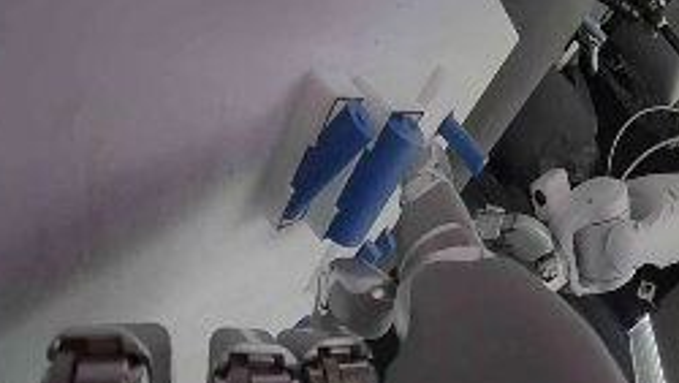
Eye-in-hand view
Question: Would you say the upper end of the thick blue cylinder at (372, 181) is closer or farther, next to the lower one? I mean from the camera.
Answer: Closer

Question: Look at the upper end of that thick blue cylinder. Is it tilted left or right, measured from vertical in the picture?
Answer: Right

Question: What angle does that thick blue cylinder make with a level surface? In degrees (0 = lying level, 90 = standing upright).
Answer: 2°

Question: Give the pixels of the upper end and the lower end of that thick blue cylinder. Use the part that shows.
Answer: (411, 118) and (334, 244)

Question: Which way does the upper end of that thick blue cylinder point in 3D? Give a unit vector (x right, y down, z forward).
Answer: x=0.49, y=-0.72, z=-0.49

